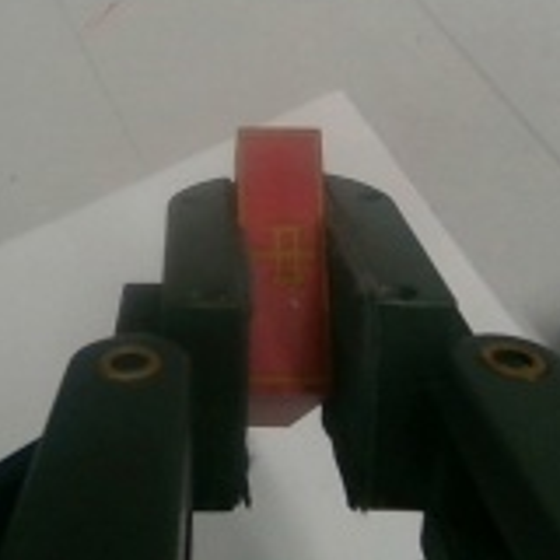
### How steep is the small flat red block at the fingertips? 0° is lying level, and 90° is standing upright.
3 degrees

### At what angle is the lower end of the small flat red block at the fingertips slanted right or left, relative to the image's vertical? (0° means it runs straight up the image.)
right by 4 degrees

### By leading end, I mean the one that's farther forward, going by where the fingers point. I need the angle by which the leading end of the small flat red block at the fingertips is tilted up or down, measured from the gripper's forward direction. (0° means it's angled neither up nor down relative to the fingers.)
up by 46 degrees

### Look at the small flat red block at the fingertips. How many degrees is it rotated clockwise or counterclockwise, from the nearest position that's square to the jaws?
counterclockwise by 1 degree

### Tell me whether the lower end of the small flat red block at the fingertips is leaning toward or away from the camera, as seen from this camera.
toward the camera

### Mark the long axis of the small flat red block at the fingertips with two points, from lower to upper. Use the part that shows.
(296, 424) and (276, 125)

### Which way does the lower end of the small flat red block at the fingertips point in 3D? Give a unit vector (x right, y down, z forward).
x=0.05, y=0.94, z=-0.35

